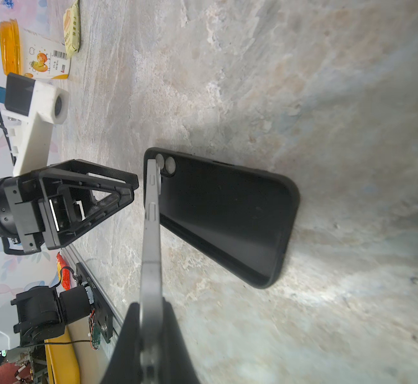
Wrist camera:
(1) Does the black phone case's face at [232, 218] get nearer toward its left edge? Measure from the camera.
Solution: No
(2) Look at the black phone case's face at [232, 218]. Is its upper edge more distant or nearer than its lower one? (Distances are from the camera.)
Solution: Nearer
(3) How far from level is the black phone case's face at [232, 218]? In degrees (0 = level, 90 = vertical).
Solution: 2 degrees
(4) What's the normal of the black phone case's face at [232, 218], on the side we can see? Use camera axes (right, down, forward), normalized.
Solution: [-0.62, 0.13, -0.77]
